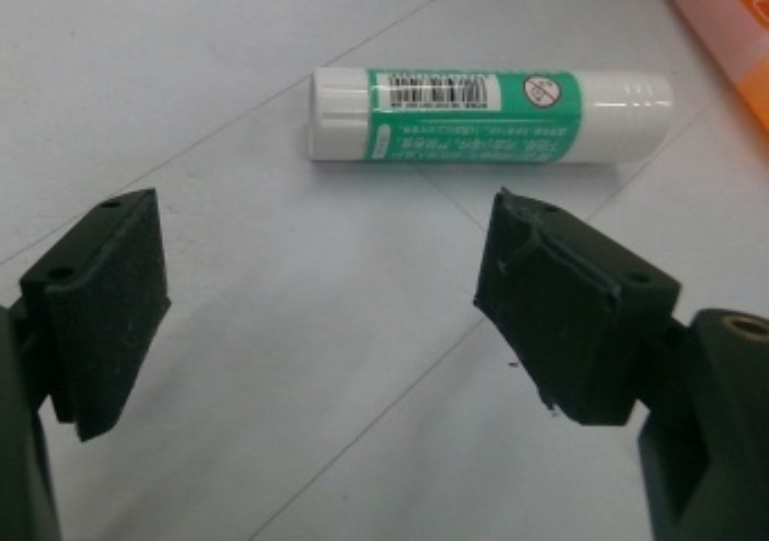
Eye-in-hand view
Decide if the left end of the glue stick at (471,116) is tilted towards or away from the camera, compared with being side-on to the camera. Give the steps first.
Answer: Ends: left (310,118); right (671,114)
Axis, right to left (right, down, forward): (-0.98, 0.02, -0.21)
Result: towards
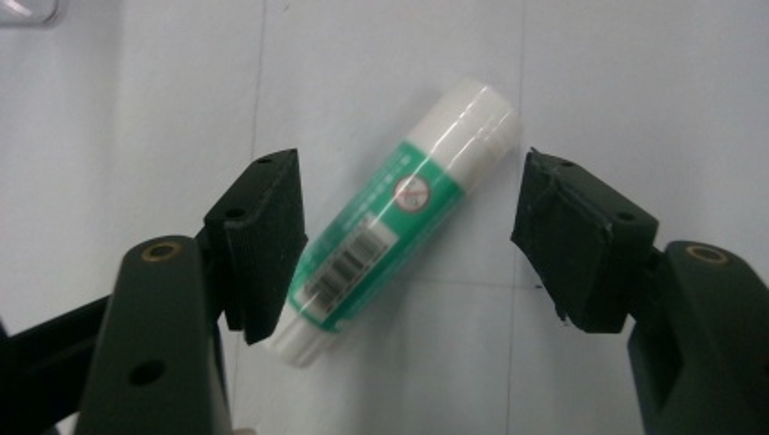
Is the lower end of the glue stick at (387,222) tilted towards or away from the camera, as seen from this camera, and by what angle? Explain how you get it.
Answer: Ends: lower (276,352); upper (499,91)
Axis, upper to lower (right, down, forward): (-0.65, 0.76, 0.05)
Result: away by 4 deg
